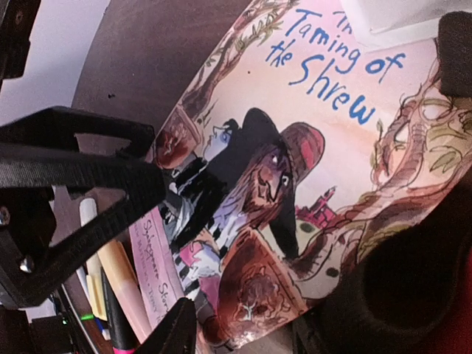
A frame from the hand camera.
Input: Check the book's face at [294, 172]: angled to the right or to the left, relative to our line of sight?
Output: to the left
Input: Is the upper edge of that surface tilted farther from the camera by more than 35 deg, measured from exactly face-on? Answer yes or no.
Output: no
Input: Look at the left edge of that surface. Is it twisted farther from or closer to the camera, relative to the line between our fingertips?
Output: farther from the camera
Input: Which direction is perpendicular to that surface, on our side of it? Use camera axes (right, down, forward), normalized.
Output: [-0.66, -0.21, -0.72]
